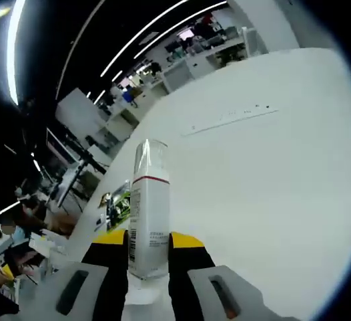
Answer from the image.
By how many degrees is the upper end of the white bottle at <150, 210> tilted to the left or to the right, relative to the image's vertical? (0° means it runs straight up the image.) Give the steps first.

Ends: upper <152, 139>; lower <147, 280>
Result: Right by 2 degrees

